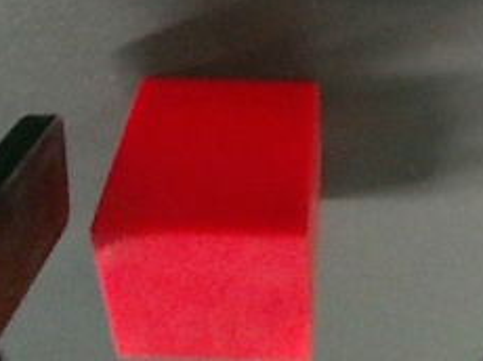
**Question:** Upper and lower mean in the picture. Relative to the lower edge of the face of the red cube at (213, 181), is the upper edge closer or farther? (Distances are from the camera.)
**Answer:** farther

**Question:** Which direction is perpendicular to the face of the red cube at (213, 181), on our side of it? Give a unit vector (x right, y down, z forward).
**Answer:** [-0.08, -0.62, -0.78]

